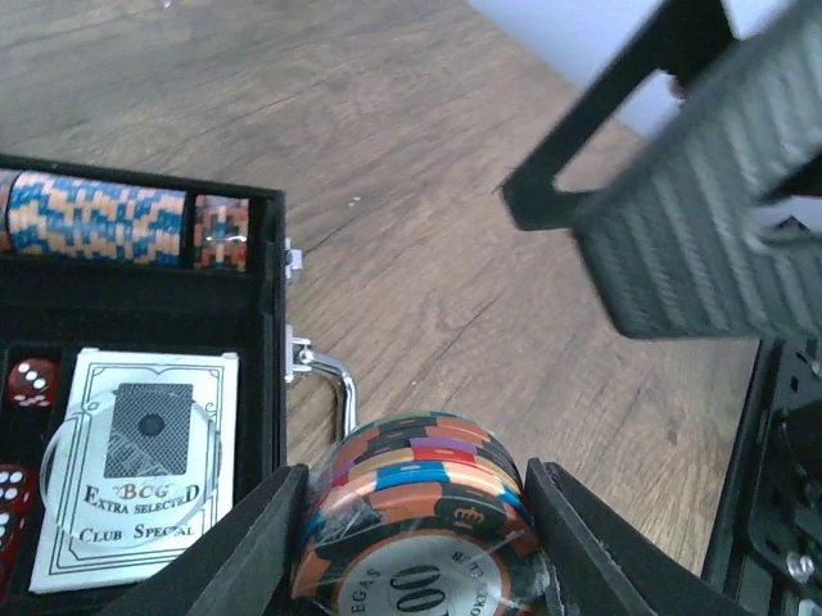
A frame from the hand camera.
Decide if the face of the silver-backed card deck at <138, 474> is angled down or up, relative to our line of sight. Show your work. Normal (right, down, forward): [0.37, -0.52, -0.77]
Result: Up.
